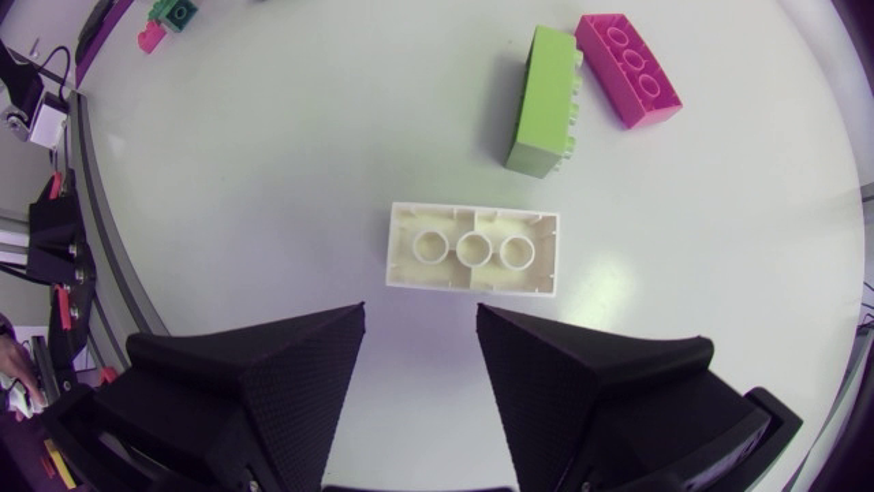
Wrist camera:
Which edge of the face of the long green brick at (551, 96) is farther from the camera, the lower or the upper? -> The upper edge.
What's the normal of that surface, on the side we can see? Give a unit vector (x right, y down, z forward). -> [-0.08, -0.08, -0.99]
